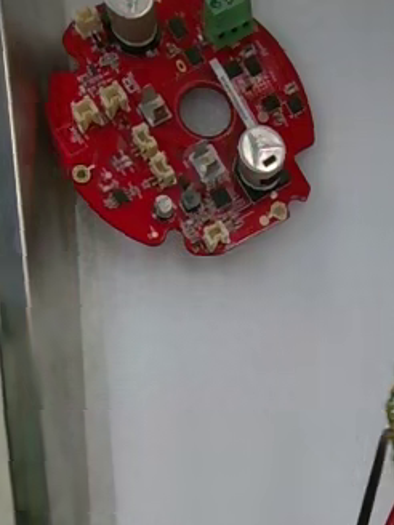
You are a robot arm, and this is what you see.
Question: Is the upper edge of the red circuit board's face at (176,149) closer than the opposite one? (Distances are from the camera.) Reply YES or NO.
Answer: NO

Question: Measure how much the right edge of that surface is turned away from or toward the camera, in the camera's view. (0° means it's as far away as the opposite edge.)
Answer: toward by 2°

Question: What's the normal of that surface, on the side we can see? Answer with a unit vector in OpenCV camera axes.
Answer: [-0.01, -0.31, -0.95]

